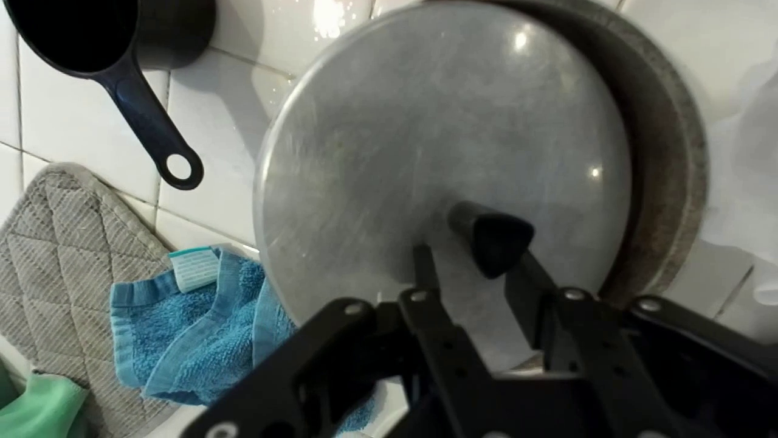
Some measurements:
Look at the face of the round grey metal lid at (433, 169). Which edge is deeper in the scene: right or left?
right
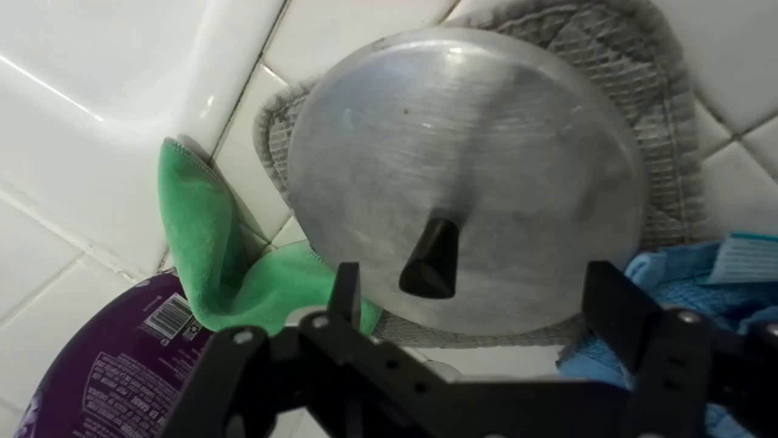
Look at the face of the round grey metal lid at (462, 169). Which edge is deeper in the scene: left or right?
left
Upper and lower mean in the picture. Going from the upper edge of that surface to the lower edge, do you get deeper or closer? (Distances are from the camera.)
deeper
